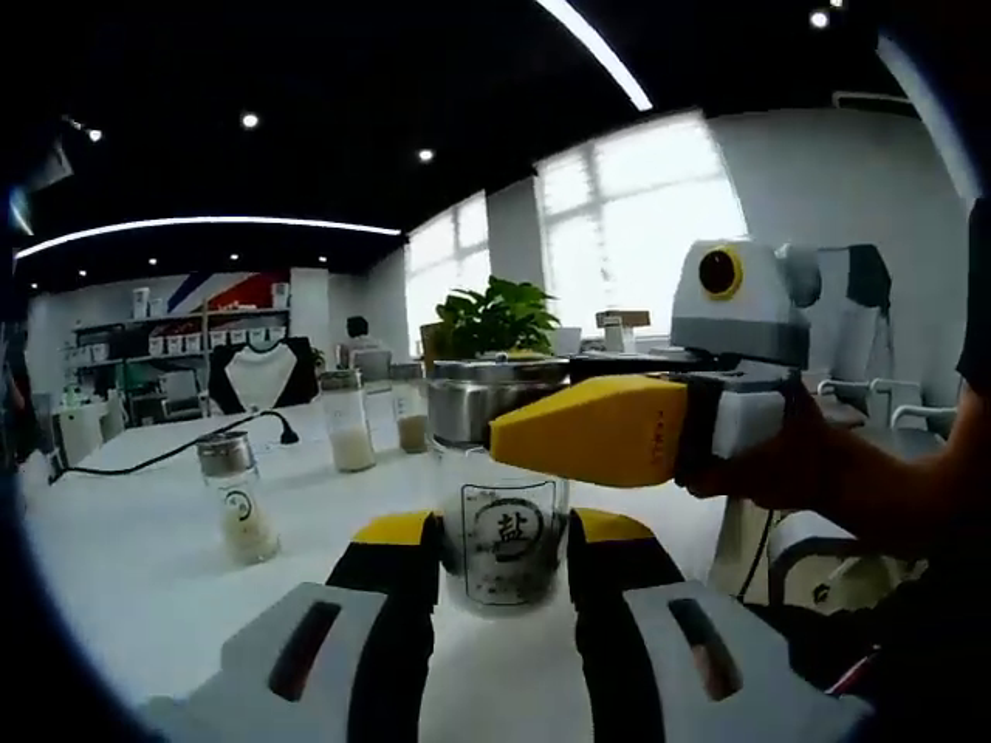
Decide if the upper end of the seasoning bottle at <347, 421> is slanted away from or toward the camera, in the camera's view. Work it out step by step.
Ends: upper <338, 370>; lower <358, 471>
Axis, lower to upper (right, down, forward): [-0.13, -0.99, -0.08]
Result: toward
